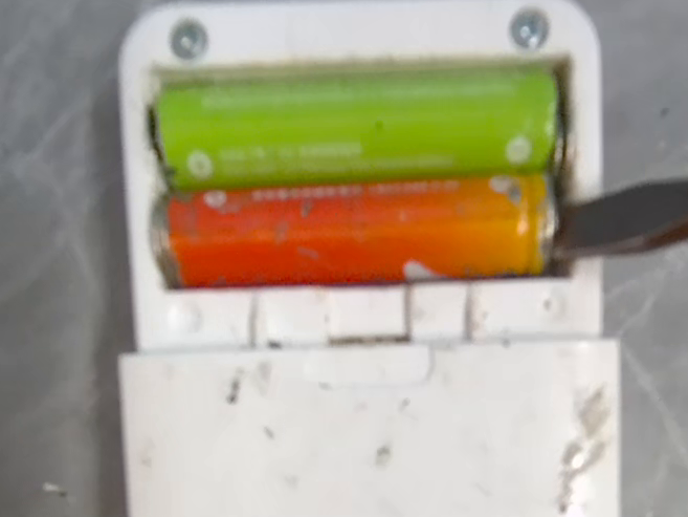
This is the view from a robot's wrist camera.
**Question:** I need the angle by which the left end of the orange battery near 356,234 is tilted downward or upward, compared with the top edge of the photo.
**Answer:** 4 deg down.

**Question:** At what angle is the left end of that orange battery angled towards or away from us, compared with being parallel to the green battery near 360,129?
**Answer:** 0 deg.

